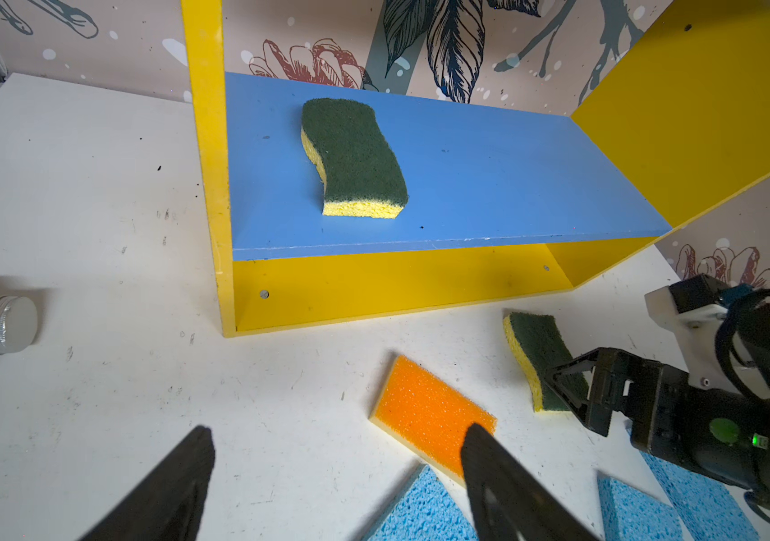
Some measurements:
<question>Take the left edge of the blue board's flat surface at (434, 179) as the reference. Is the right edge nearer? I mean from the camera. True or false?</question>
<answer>False.</answer>
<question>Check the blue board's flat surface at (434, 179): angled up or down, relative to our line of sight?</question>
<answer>Up.</answer>
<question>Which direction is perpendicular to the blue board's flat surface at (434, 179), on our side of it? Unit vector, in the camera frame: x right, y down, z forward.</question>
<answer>(0.37, -0.52, -0.77)</answer>
